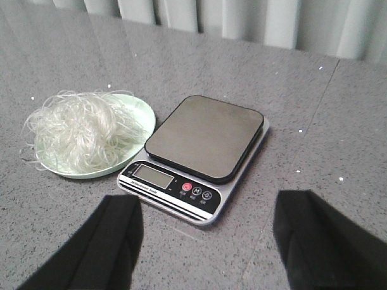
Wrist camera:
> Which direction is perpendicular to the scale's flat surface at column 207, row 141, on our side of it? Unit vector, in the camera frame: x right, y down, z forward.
[-0.10, -0.69, -0.72]
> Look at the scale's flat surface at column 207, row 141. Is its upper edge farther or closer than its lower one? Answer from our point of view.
farther
